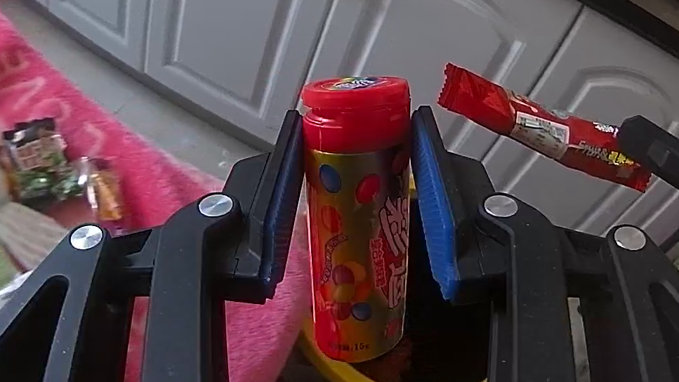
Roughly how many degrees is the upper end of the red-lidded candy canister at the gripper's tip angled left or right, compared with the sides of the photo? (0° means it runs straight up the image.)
1° left
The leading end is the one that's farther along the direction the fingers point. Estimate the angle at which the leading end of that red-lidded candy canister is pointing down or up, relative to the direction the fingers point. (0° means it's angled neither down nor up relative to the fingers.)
74° up
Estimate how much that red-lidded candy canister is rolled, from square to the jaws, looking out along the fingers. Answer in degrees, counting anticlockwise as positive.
1
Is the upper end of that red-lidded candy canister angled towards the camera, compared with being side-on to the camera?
yes
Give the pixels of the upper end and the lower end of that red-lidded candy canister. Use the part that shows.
column 358, row 76 and column 361, row 363
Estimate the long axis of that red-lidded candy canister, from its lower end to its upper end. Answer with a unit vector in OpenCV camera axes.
(-0.02, -0.93, -0.37)
